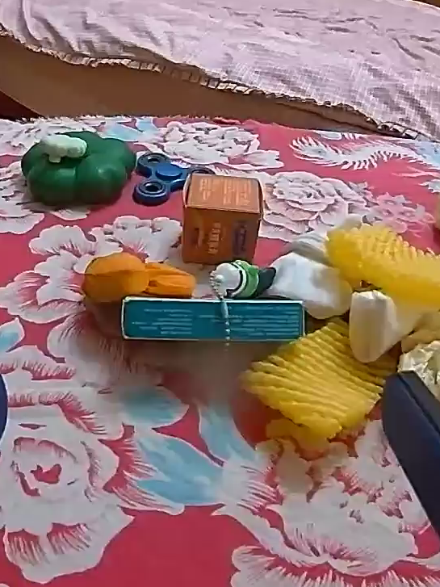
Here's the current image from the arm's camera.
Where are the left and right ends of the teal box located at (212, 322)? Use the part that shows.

(119, 318) and (305, 323)

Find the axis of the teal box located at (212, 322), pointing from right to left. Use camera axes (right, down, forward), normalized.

[-0.99, -0.03, -0.10]

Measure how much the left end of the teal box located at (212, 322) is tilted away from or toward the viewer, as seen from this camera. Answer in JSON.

{"direction": "toward", "degrees": 5}

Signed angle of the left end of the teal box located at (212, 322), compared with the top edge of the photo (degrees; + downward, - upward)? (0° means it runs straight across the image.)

-2

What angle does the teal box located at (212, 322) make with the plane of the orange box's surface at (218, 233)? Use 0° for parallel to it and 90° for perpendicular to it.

6 degrees

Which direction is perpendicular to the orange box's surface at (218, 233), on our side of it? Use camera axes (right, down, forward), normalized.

[-0.04, 0.64, -0.77]

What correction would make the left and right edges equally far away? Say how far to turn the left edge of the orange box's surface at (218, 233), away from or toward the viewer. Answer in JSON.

{"turn": "toward", "degrees": 3}

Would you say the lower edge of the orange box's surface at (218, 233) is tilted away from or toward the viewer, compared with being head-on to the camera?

Away

